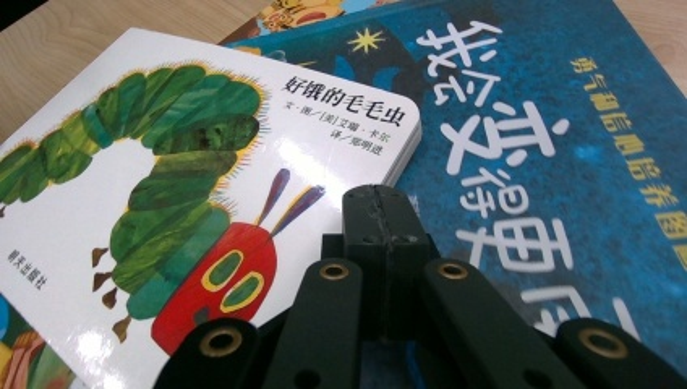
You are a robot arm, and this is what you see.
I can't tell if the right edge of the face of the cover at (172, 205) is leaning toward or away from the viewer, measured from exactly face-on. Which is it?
toward
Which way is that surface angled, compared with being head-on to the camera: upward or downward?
up
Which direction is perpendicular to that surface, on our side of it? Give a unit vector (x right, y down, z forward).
x=-0.19, y=-0.48, z=-0.86
